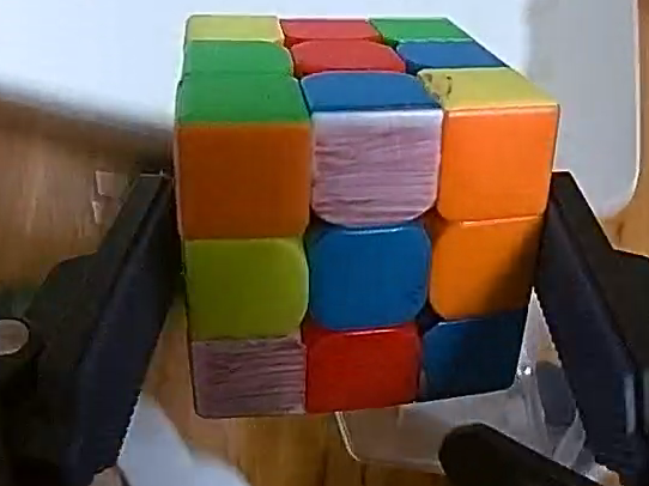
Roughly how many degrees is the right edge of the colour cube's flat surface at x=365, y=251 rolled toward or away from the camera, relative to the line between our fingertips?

9° away

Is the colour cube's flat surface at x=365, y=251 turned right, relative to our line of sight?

yes

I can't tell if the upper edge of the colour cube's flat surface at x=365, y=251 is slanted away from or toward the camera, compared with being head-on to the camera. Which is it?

toward

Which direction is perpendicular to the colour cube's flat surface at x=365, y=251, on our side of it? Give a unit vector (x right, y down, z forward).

(0.15, 0.49, -0.86)

